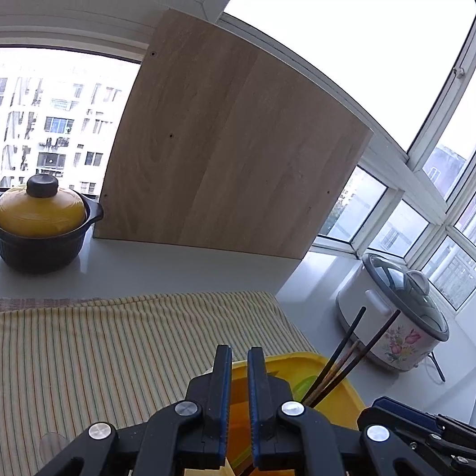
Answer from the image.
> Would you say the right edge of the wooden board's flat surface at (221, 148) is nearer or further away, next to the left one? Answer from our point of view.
further away
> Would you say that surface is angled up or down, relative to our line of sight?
down
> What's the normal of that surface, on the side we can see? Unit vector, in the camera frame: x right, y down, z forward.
(0.45, 0.53, -0.72)
